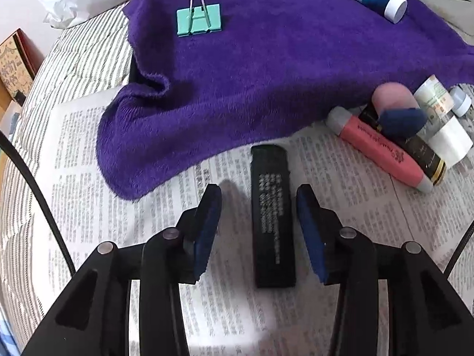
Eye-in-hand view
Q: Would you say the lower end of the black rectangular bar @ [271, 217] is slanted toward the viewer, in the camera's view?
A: yes
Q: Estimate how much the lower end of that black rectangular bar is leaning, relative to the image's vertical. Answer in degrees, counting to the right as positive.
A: 3
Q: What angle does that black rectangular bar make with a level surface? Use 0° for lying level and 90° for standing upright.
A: 2°
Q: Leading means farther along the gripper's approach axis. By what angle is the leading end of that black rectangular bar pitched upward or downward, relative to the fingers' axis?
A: upward by 45°
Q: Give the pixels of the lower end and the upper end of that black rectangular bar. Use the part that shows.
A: [275, 289] and [267, 144]
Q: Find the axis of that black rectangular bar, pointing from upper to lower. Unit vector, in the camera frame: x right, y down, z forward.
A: x=0.00, y=0.95, z=-0.32
